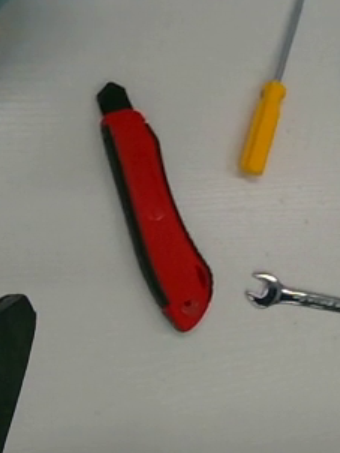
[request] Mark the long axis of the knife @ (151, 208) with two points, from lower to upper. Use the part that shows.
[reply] (194, 329) and (108, 83)
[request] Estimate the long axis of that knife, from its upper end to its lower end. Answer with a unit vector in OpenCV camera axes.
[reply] [0.33, 0.94, 0.02]
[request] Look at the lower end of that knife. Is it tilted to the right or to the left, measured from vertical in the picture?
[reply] right
